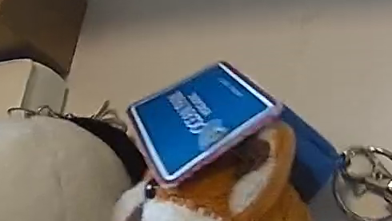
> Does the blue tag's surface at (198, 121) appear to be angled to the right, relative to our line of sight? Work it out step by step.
Normal (right, down, forward): x=-0.40, y=-0.74, z=-0.54
Result: Nope.
